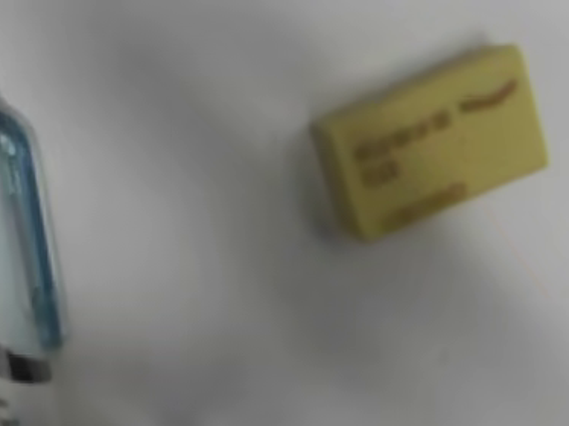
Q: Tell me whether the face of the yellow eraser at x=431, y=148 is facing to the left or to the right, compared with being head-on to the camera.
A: right
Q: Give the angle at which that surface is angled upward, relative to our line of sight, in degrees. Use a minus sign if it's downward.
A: -1
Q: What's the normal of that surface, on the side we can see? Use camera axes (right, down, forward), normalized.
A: [0.26, 0.08, -0.96]
